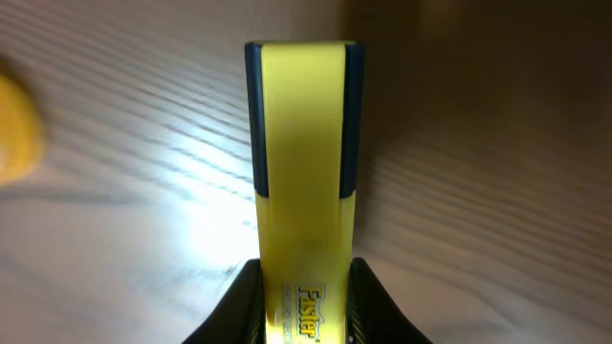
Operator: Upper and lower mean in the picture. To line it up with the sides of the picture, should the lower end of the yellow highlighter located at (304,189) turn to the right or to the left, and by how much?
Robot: turn it 1 degree right
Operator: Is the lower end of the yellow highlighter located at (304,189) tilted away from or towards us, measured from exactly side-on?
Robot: away
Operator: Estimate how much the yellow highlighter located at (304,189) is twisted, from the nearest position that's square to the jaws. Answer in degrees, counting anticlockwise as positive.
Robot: -1
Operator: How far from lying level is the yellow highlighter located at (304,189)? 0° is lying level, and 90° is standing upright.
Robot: 2 degrees
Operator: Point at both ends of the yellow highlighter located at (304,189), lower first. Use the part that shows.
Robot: (301,343) and (306,42)
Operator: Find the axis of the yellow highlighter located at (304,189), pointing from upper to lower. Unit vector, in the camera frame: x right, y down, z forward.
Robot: x=-0.02, y=0.95, z=0.31
